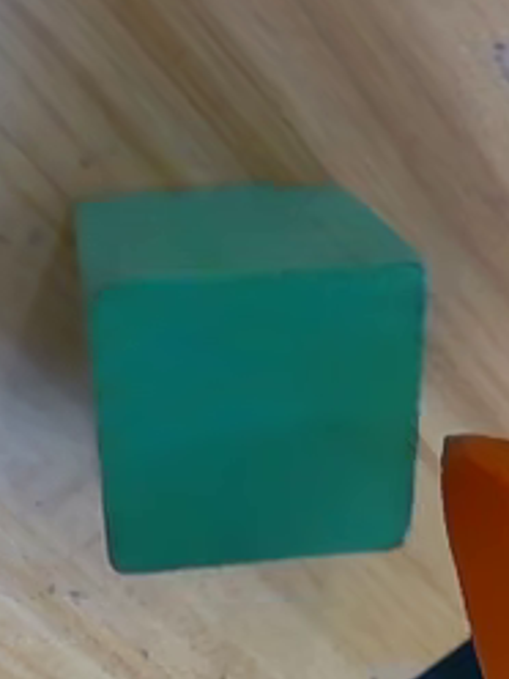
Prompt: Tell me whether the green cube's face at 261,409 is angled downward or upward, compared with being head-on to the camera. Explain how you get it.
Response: Normal (right, down, forward): (0.19, 0.35, -0.92)
Result: down

